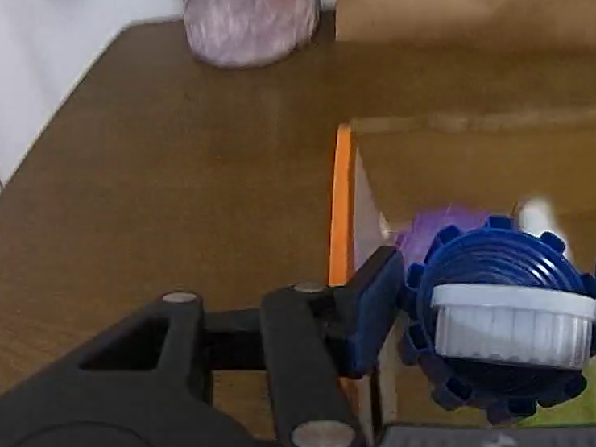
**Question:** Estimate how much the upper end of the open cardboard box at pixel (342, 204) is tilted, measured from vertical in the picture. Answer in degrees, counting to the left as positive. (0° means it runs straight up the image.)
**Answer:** -2

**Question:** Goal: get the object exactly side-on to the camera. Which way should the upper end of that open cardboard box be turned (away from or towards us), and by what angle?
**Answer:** turn it towards us by 47°

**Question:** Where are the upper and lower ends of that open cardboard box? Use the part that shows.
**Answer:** (346, 124) and (340, 285)

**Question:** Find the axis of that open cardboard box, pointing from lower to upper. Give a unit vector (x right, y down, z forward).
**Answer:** (0.09, -0.72, 0.69)

